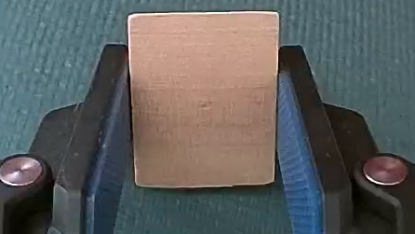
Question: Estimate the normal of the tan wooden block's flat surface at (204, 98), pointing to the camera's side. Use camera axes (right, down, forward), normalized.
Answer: x=0.00, y=0.41, z=-0.91

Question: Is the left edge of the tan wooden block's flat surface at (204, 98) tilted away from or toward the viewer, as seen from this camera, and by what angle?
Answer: 0°

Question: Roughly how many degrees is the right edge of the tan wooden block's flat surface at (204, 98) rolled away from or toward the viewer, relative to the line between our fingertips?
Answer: 0°

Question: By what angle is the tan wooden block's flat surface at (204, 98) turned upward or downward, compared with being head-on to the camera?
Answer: downward by 22°

